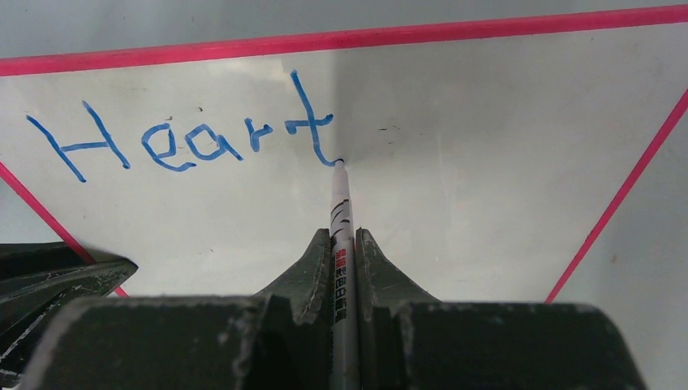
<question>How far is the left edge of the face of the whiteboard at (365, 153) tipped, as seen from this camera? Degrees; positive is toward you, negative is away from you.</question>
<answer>6</answer>
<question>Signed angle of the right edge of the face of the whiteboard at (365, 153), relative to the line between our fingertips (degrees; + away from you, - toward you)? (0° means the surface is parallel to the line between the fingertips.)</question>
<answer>3</answer>
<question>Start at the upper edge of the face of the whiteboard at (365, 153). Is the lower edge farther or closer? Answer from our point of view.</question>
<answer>Farther</answer>
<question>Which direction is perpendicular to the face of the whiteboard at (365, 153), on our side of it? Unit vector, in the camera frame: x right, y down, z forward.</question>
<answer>(0.04, 0.67, -0.74)</answer>
